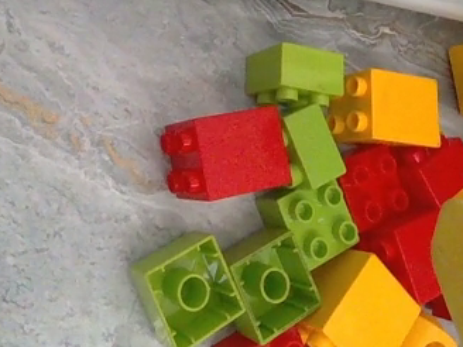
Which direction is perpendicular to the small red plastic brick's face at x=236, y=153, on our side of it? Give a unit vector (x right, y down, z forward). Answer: [0.45, -0.02, -0.89]
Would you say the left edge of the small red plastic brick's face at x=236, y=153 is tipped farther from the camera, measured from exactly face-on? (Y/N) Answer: N
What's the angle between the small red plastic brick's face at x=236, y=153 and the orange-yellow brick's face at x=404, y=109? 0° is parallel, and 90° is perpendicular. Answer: 0°
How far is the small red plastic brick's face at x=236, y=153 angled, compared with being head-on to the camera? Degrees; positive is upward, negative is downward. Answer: 3
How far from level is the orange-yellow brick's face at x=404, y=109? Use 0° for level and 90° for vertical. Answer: 1°
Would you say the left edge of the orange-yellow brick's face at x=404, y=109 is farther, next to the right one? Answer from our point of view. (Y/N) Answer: N
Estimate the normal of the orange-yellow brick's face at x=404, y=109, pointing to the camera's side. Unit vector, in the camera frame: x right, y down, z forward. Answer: [0.45, -0.01, -0.89]
